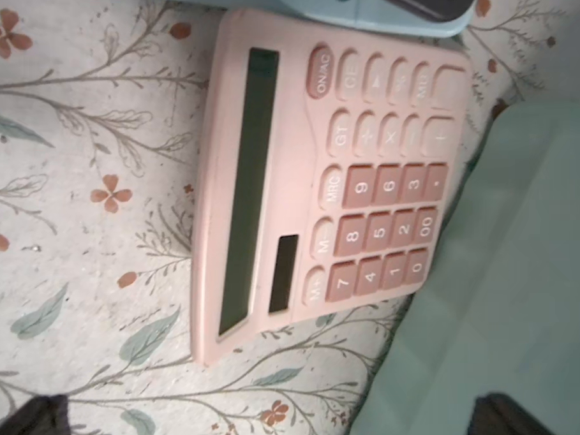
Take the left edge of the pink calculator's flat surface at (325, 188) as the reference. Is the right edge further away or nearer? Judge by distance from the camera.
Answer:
further away
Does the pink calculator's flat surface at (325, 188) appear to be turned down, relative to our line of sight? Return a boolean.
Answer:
true
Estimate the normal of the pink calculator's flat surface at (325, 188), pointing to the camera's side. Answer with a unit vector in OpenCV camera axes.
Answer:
(0.56, 0.34, -0.75)
